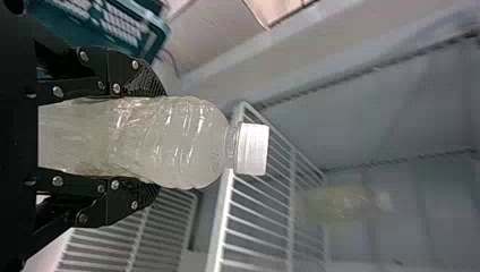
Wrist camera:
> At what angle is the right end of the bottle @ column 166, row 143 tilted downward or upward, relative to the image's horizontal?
5° down
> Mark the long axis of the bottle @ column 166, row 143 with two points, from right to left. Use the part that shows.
column 267, row 152 and column 37, row 131
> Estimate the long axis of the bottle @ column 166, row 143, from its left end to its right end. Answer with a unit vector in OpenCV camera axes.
[0.97, 0.10, 0.22]
